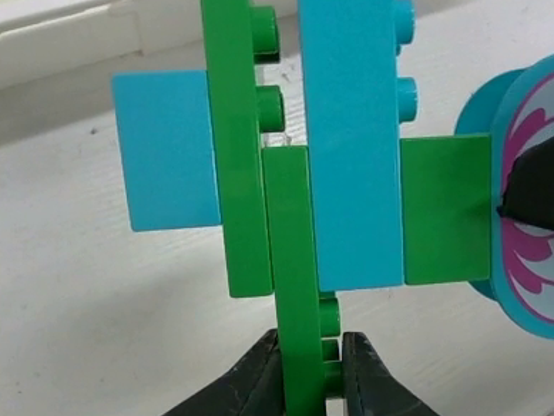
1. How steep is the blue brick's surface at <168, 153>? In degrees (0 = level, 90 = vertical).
23°
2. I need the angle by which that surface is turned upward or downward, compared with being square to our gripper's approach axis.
Upward by 38°
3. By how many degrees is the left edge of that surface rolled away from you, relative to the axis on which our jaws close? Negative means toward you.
-3
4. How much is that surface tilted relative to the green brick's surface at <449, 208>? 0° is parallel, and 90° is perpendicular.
1°
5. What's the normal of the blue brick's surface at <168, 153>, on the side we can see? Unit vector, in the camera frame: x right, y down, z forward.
(-0.06, 0.10, -0.99)
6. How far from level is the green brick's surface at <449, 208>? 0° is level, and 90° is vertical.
24°
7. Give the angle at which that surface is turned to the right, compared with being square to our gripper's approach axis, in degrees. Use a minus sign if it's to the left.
5
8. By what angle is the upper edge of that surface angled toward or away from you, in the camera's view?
Toward me by 7°
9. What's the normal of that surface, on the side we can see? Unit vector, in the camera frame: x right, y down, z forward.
(-0.05, 0.11, -0.99)
